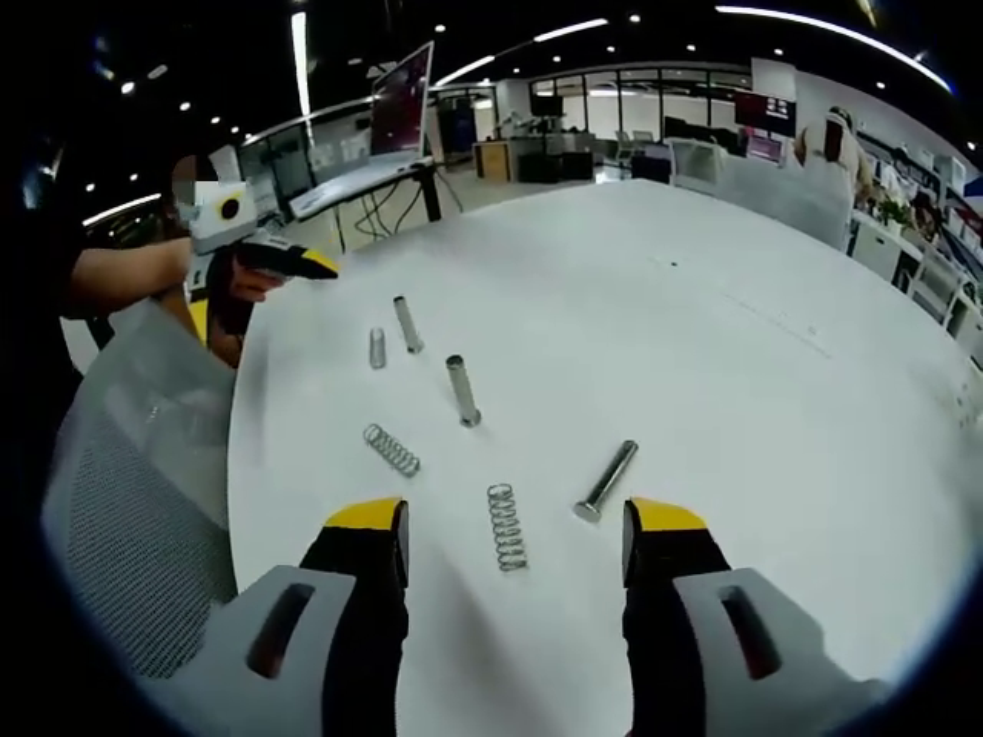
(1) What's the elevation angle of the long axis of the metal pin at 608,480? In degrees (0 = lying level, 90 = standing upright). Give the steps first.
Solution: Ends: upper 632,441; lower 581,518
Axis, lower to upper (right, down, forward): x=0.65, y=-0.60, z=0.46
Up: x=-0.13, y=-0.75, z=-0.65
Result: 4°
